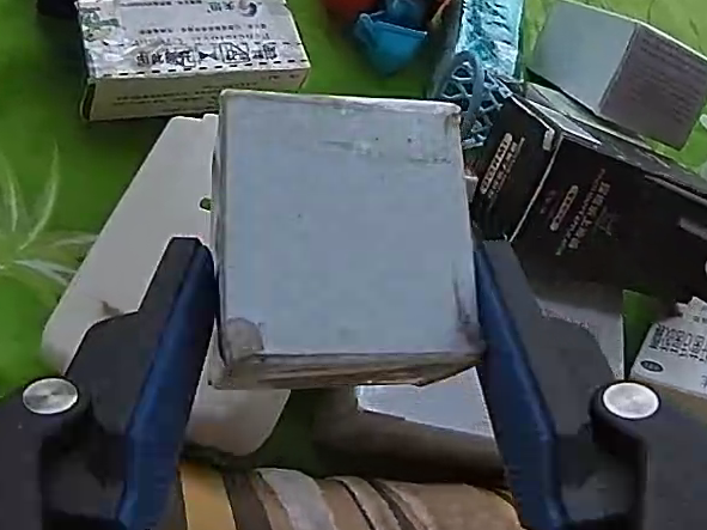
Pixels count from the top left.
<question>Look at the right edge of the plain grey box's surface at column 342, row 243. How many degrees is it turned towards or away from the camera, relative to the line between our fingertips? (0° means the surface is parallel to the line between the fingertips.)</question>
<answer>away from the camera by 11°</answer>
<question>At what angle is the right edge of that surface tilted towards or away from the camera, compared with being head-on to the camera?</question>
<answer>away from the camera by 12°</answer>
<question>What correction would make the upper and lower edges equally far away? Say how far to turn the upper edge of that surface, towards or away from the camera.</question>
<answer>turn it towards the camera by 17°</answer>
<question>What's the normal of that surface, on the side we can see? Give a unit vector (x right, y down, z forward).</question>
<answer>[0.22, -0.26, -0.94]</answer>
